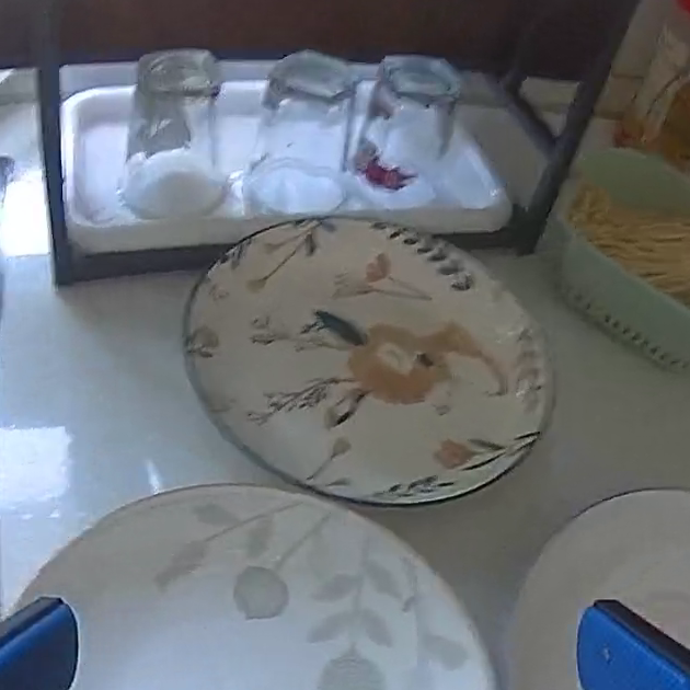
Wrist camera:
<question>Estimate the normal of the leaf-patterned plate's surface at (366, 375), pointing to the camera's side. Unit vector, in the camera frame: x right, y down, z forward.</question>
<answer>x=0.18, y=-0.64, z=-0.74</answer>
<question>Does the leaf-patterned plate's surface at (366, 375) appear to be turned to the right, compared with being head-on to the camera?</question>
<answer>yes</answer>
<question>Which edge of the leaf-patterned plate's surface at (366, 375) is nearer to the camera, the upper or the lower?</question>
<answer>lower</answer>
